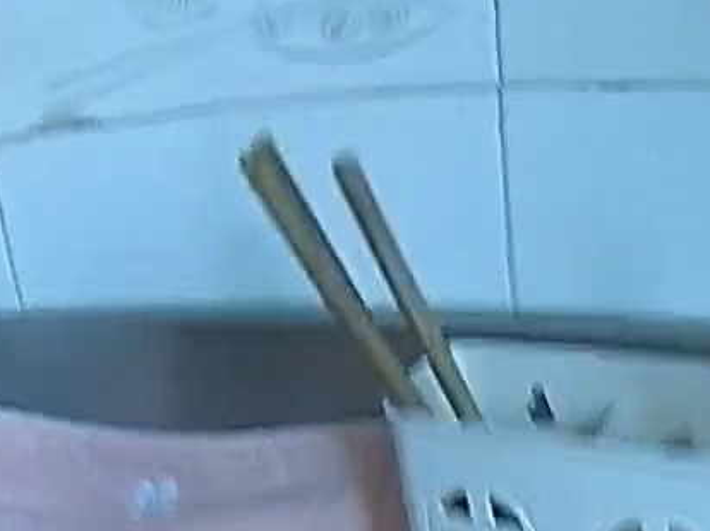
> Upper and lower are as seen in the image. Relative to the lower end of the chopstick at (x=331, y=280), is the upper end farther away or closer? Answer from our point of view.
closer
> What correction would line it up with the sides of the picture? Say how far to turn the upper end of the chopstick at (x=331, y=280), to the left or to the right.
turn it 32 degrees right
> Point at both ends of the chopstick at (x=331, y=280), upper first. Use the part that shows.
(x=246, y=141) and (x=418, y=418)
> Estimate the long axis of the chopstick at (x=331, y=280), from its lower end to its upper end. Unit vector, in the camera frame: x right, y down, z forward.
x=-0.50, y=-0.82, z=-0.28
